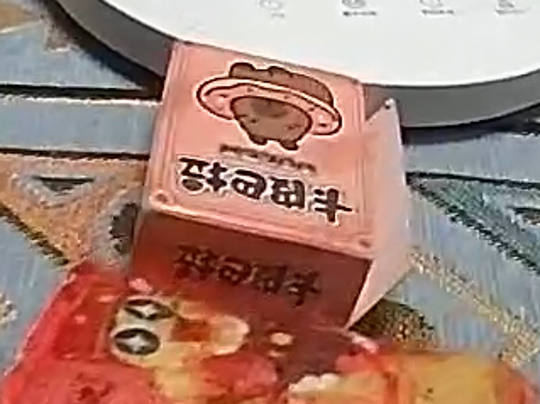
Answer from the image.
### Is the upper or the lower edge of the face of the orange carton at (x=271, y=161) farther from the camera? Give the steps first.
Normal (right, down, forward): (0.25, -0.74, -0.62)
Result: Upper.

